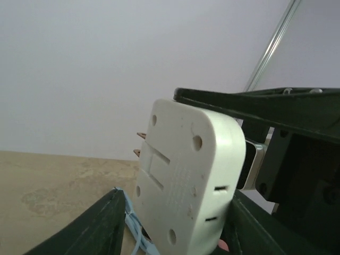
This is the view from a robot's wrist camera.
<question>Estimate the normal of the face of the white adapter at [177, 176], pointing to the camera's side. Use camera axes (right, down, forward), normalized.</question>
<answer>[-0.79, -0.08, -0.60]</answer>
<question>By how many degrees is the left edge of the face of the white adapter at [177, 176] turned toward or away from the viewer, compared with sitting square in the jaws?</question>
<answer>51 deg away.</answer>
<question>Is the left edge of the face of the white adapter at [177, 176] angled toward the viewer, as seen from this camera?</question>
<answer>No.</answer>
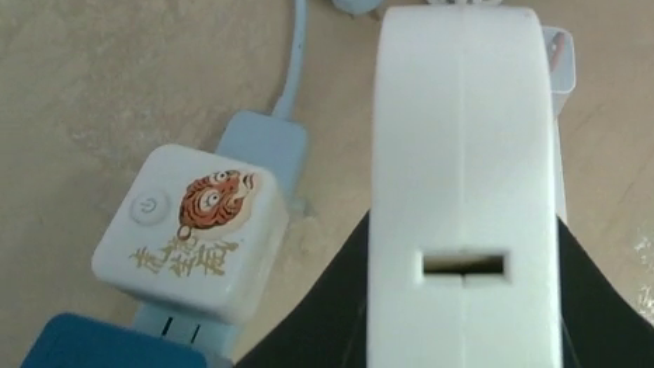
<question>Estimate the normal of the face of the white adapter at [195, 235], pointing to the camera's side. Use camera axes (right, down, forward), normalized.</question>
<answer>[-0.04, -0.32, -0.95]</answer>
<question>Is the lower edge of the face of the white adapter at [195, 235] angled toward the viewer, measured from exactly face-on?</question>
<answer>Yes.</answer>
